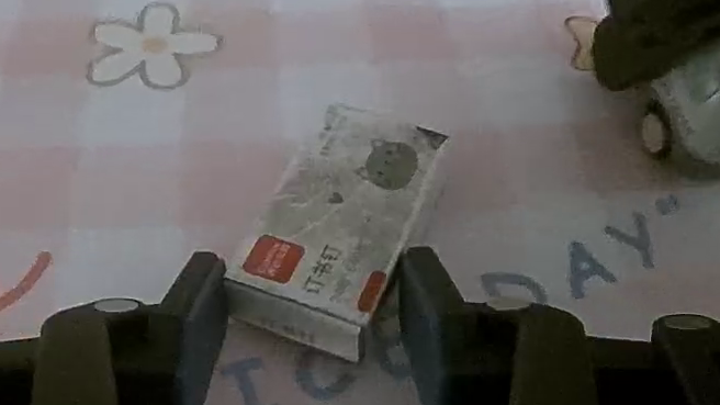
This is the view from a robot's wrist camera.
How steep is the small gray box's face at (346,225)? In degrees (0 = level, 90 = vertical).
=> 3 degrees
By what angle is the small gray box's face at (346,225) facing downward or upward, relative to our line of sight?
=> up by 39 degrees
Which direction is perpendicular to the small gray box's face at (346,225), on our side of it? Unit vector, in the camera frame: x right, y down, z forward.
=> x=0.04, y=-0.64, z=-0.76
